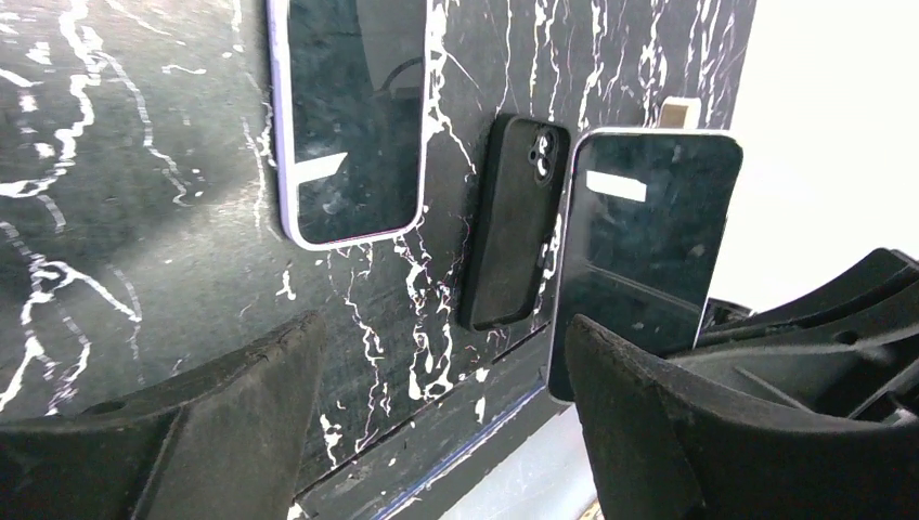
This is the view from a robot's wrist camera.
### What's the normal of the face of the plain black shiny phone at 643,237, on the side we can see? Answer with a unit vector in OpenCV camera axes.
[-0.15, 0.41, -0.90]

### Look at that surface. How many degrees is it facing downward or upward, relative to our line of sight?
22 deg down

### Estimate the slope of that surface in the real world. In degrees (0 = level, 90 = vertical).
53 deg

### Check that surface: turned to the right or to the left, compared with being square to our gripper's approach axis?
Left

